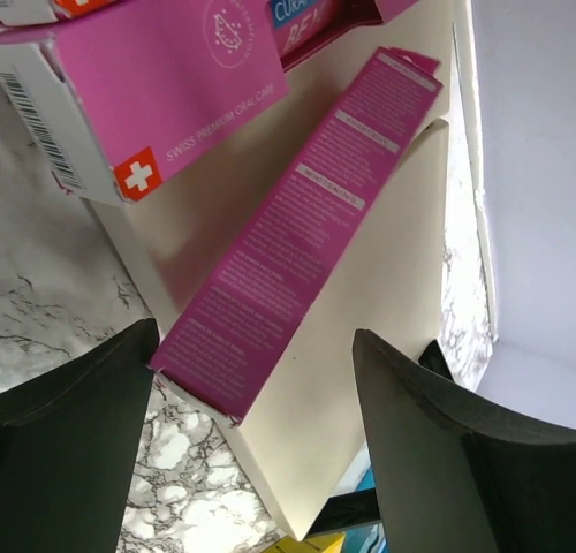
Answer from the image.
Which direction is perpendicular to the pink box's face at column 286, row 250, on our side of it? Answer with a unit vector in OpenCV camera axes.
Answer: [0.27, -0.22, -0.94]
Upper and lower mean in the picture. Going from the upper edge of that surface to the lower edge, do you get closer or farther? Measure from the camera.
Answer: Closer
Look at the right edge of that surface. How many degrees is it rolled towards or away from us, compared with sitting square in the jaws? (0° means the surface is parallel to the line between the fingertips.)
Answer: 14° away
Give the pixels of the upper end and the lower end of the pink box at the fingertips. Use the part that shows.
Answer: column 414, row 63 and column 190, row 401
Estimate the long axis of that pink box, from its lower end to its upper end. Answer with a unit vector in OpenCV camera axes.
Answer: [0.51, -0.79, 0.34]
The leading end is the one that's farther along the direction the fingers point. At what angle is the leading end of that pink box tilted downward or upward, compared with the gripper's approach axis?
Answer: 18° up
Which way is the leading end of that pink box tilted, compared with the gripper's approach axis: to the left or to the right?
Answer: Right
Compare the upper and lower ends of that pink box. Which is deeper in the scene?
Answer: Upper
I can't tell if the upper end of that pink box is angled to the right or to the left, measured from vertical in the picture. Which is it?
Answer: Right
